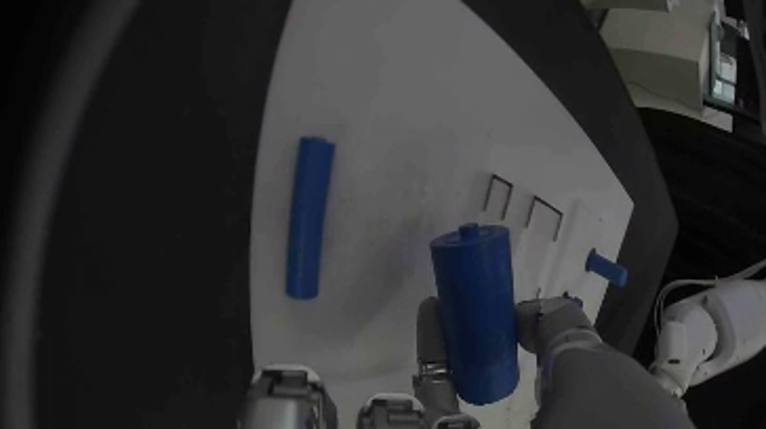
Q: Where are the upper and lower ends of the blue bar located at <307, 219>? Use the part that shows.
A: <318, 137> and <302, 299>
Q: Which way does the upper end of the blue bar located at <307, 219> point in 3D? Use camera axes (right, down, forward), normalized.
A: x=0.18, y=-0.98, z=-0.05
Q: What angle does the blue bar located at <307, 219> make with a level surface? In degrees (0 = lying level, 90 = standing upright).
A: 1 deg
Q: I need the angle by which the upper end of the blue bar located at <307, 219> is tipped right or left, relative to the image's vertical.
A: right by 6 deg
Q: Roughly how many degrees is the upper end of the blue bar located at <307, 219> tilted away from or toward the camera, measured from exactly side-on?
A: toward by 5 deg
